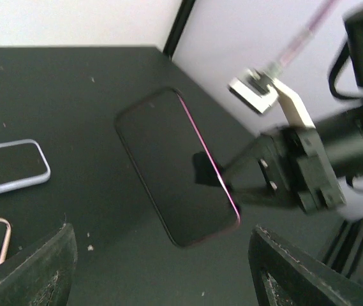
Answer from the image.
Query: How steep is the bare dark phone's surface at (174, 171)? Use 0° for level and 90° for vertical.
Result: 60 degrees.
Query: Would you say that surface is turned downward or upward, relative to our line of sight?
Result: Downward.
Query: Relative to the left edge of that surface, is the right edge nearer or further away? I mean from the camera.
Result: Nearer.
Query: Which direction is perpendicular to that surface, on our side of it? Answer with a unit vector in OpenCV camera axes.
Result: x=-0.15, y=0.12, z=-0.98
